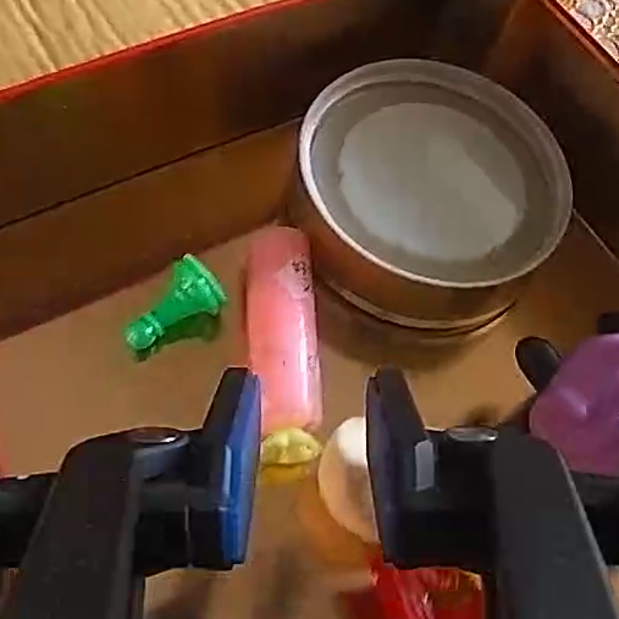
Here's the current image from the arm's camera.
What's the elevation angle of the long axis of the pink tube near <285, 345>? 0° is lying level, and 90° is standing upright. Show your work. Ends: lower <297, 464>; upper <273, 226>
Axis, upper to lower (right, down, forward): [0.10, 0.91, -0.40]
Up: [0.16, -0.48, -0.86]
Result: 4 degrees.
